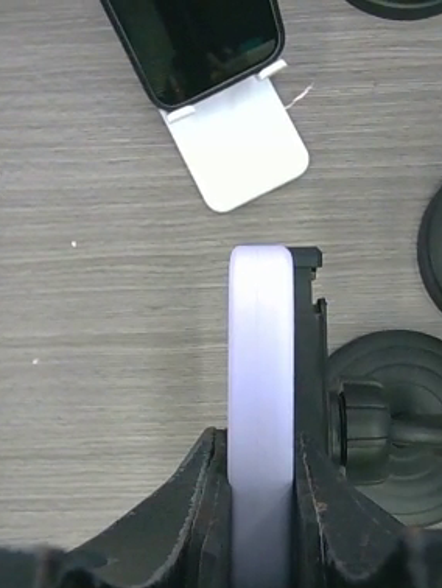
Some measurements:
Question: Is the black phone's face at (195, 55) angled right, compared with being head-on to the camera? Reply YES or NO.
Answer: YES

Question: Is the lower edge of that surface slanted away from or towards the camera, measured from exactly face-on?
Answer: away from the camera

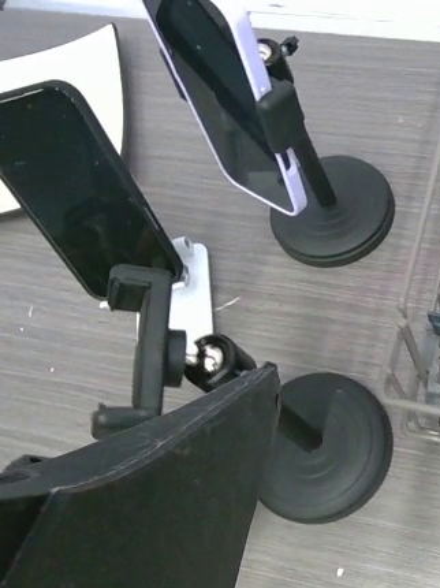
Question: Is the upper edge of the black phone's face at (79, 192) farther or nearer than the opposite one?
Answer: nearer

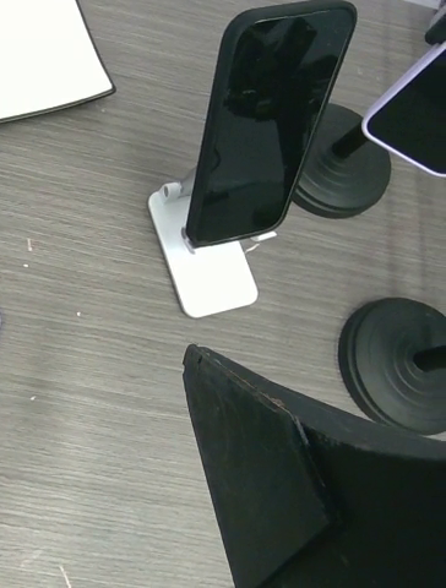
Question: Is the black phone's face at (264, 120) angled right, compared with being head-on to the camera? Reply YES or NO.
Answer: YES

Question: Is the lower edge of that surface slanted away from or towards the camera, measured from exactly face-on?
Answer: away from the camera

